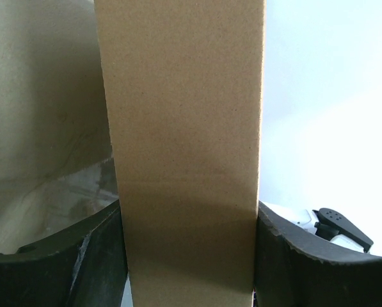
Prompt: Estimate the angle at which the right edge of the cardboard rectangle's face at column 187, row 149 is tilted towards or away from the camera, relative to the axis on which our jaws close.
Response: 1° towards

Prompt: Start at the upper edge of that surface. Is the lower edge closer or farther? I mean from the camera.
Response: Farther

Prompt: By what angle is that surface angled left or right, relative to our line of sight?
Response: 4° left

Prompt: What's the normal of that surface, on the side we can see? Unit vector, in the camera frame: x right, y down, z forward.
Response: [-0.05, 0.20, -0.98]

